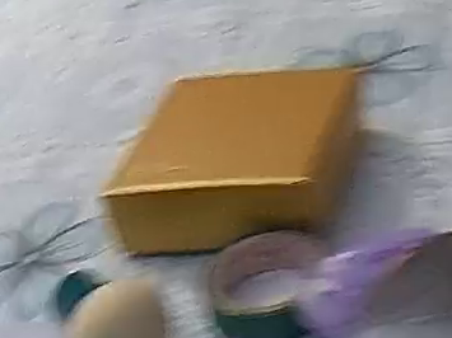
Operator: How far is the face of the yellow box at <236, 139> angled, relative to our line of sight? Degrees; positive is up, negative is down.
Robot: 55
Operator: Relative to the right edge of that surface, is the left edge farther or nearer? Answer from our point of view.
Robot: farther
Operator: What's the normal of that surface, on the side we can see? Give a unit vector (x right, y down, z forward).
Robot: (-0.21, -0.78, -0.59)
